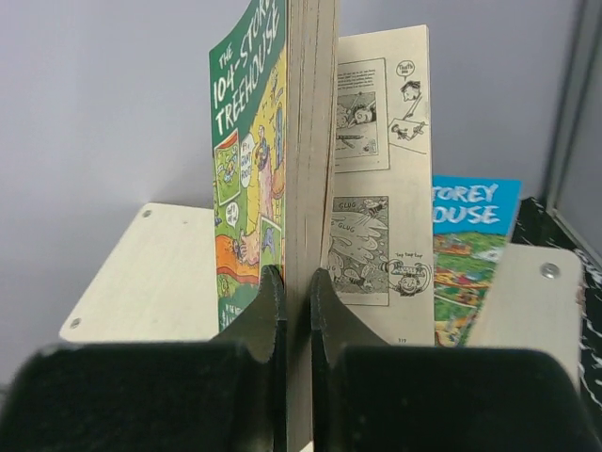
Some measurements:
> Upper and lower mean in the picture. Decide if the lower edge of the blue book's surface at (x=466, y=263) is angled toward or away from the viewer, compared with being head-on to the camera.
toward
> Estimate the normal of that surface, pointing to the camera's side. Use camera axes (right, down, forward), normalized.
x=-0.35, y=-0.53, z=-0.77
